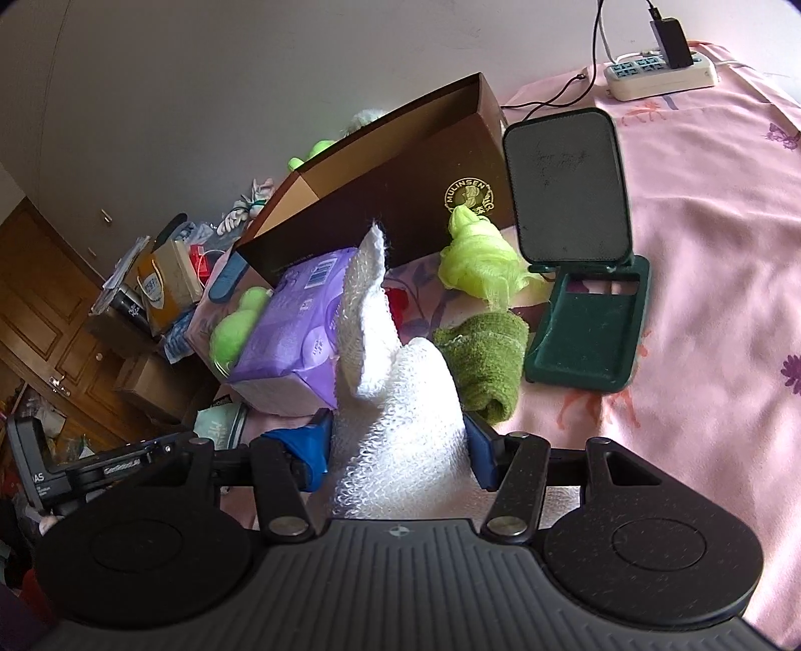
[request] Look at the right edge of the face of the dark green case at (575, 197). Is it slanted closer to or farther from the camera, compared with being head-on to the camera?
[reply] Closer.
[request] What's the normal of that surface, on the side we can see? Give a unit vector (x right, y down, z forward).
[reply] (-0.70, 0.30, -0.64)
